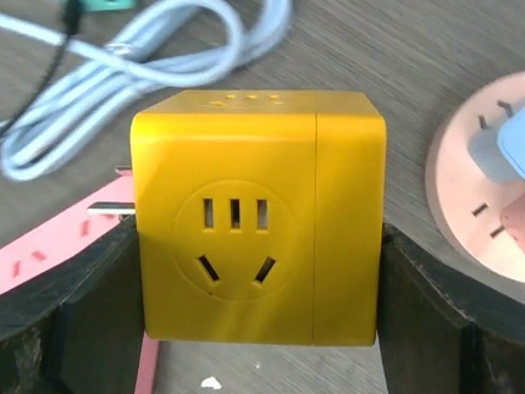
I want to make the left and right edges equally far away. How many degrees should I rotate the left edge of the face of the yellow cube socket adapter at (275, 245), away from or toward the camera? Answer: Turn it 3 degrees toward the camera
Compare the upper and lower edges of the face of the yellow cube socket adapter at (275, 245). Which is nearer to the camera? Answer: Upper
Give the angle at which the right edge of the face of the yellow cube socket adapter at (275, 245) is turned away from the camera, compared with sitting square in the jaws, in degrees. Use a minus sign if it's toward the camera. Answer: -3
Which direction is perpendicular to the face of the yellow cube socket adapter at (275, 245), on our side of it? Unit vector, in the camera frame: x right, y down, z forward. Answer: (-0.07, 0.29, -0.95)
